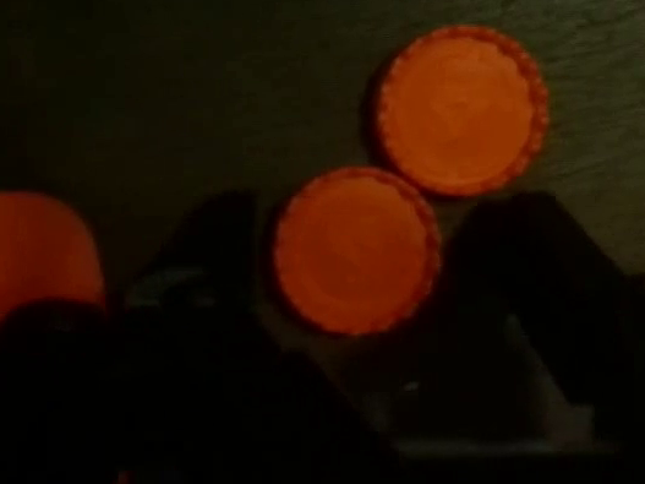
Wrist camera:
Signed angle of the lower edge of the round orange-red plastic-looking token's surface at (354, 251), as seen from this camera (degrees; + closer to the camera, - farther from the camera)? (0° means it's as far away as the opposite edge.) -12
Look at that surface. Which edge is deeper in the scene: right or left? the right edge
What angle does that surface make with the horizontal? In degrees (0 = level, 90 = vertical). 2 degrees
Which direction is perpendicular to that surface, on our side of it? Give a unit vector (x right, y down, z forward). x=0.16, y=0.19, z=-0.97
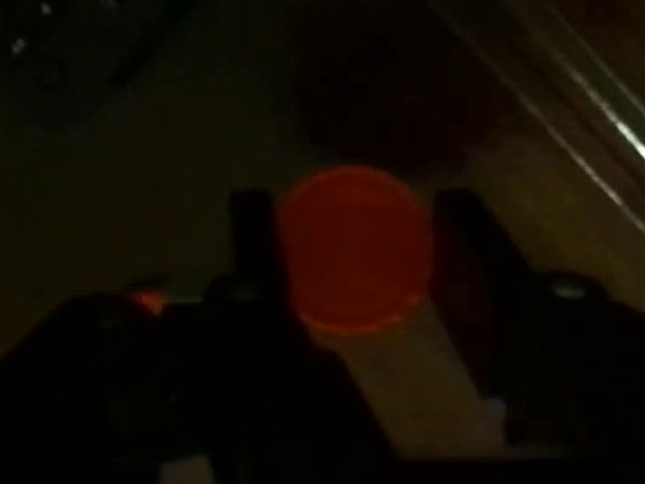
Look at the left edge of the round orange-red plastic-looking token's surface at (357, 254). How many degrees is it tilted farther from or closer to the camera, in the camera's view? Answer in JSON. {"direction": "closer", "degrees": 9}
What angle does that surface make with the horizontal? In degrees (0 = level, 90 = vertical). 40 degrees
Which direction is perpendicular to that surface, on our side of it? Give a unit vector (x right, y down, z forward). x=0.12, y=-0.24, z=-0.96
